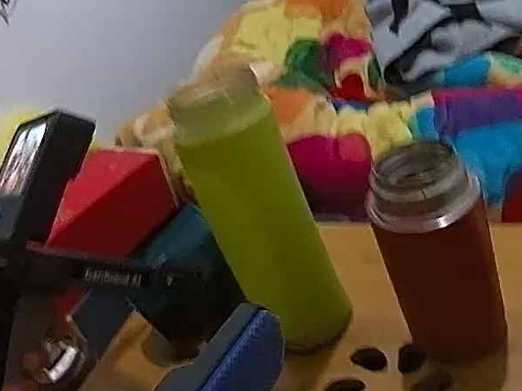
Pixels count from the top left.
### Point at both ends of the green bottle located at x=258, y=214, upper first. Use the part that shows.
x=205, y=77 and x=322, y=346

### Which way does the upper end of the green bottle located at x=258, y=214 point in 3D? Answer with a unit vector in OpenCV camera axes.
[-0.35, -0.83, -0.43]

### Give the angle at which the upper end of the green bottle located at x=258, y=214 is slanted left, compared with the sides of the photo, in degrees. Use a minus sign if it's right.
24

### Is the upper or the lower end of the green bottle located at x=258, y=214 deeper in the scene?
the lower end

